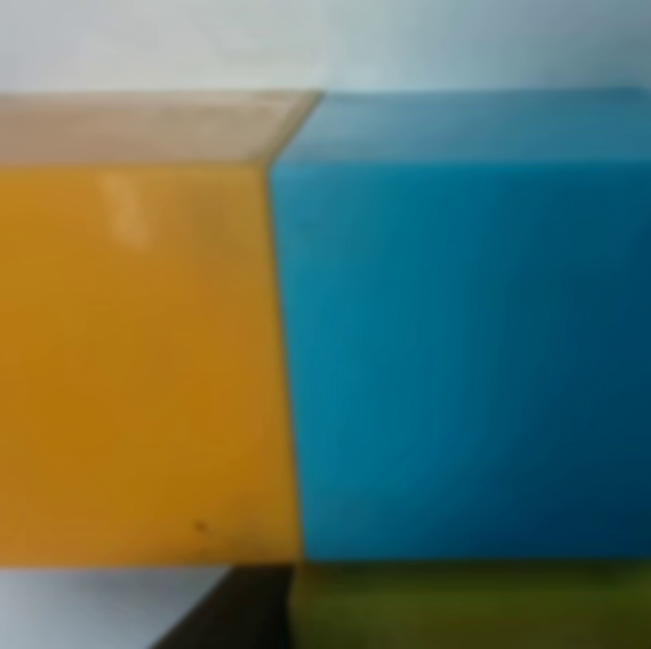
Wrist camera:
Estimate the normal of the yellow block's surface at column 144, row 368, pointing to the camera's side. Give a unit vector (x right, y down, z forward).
(-0.10, 0.38, -0.92)
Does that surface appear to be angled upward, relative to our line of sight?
no
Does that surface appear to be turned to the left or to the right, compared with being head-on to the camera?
left
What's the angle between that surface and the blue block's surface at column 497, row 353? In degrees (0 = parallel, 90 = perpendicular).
1°
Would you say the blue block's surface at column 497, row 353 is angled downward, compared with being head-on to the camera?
yes
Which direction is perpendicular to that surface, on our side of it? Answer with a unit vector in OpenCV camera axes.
(-0.08, 0.38, -0.92)
